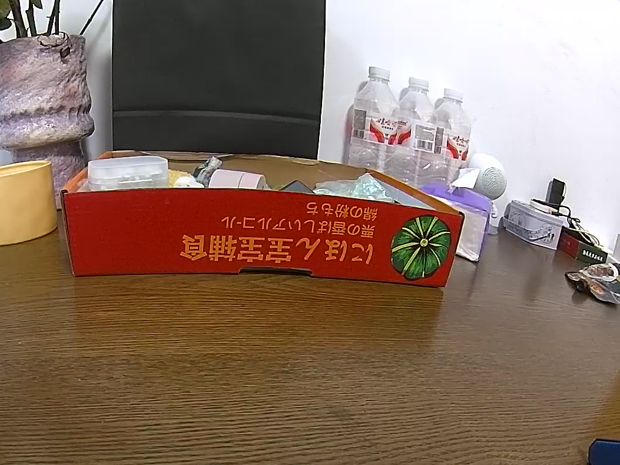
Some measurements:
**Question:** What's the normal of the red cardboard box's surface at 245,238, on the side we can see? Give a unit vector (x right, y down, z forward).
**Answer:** (0.26, 0.36, -0.90)

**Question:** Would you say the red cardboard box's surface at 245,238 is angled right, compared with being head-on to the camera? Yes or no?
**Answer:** Yes

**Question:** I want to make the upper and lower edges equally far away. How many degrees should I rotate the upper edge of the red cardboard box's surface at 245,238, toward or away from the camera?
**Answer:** Turn it away from the camera by 22 deg

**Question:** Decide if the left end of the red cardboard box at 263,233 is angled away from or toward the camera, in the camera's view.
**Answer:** Toward the camera

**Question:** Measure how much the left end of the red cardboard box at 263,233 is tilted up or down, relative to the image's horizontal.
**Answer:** Up by 2 deg

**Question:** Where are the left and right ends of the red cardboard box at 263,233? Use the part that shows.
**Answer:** 63,237 and 461,253

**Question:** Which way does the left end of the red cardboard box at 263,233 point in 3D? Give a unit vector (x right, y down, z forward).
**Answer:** (-0.95, -0.04, -0.30)

